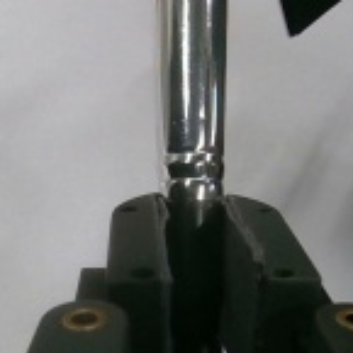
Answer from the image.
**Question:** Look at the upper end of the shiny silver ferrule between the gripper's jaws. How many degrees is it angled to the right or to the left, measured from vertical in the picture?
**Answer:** 0°

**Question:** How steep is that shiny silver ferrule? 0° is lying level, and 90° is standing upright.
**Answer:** 39°

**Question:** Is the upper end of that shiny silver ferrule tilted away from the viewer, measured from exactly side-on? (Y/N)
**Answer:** Y

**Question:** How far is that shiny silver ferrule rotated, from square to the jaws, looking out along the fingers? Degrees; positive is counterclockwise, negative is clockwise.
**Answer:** 0

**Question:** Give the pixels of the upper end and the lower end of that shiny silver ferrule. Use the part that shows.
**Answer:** [191, 0] and [191, 200]

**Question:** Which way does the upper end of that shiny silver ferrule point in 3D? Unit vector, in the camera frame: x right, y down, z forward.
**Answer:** [-0.01, -0.99, 0.12]

